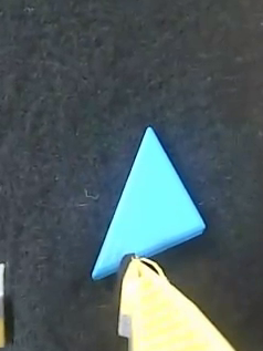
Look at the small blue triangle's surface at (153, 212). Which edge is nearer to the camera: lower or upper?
lower
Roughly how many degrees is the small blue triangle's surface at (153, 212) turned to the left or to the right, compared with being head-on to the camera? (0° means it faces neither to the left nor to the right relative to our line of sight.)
left by 2 degrees
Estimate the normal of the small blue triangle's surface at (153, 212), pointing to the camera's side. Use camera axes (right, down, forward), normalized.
[-0.07, -0.27, -0.96]
